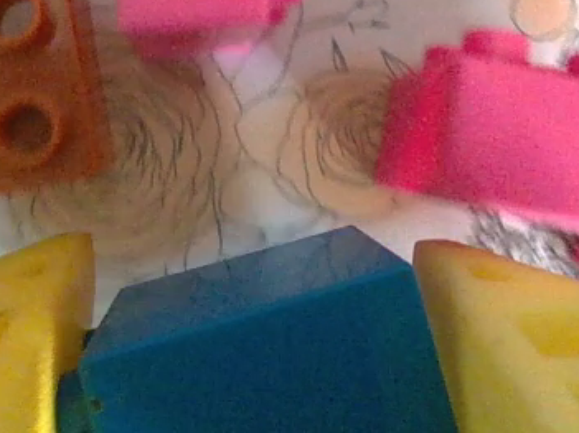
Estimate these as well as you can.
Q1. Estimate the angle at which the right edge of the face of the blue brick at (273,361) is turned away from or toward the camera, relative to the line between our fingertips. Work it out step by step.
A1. Normal (right, down, forward): (0.14, 0.08, -0.99)
Line between the fingertips: (1.00, -0.02, 0.04)
Result: 6 deg away

